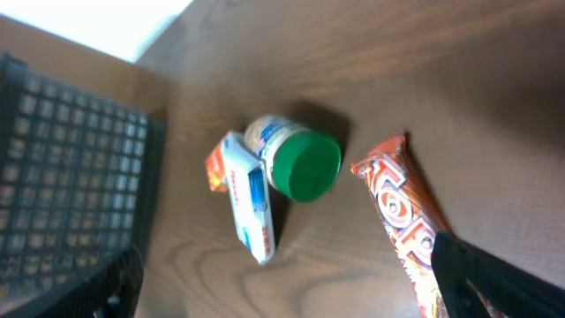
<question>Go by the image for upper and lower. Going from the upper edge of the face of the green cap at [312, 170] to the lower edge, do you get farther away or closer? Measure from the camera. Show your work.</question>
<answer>Normal (right, down, forward): (0.54, 0.35, -0.76)
Result: Farther away</answer>
